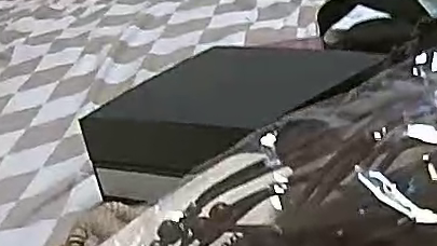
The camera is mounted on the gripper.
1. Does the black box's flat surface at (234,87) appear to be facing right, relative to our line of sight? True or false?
False
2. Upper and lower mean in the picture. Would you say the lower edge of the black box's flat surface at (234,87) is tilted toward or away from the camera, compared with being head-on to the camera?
Toward
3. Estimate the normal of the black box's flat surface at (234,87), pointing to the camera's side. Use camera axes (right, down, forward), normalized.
[-0.21, -0.90, -0.37]
